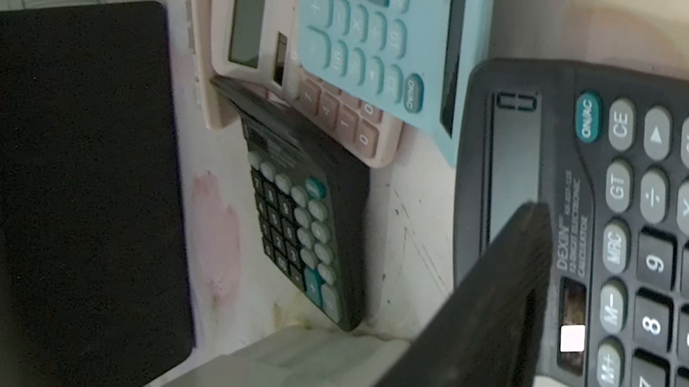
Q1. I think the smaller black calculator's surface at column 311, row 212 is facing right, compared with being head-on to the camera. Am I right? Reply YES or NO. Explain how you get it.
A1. Normal (right, down, forward): [-0.85, 0.41, -0.34]
Result: NO

